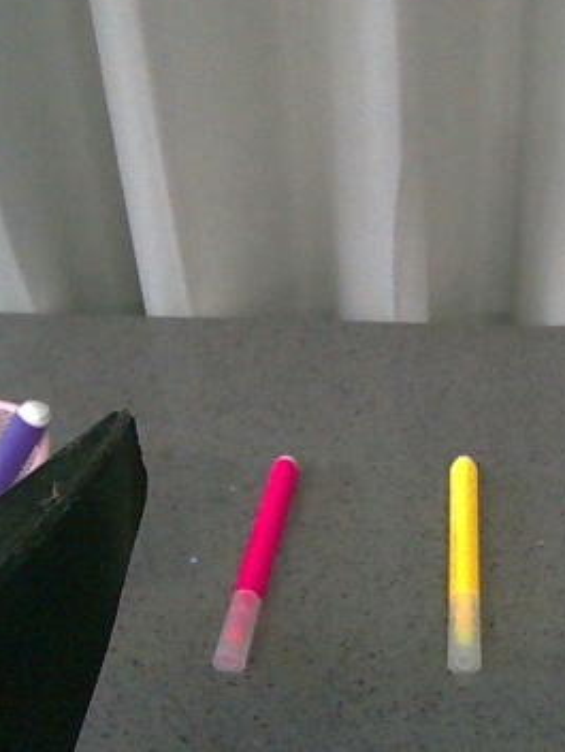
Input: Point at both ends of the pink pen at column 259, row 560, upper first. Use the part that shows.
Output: column 290, row 456 and column 225, row 672
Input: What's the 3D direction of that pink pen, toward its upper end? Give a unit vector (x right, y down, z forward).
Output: (0.22, -0.64, 0.74)
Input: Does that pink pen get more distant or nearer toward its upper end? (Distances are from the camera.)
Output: more distant
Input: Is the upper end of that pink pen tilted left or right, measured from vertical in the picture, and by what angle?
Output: right by 17°
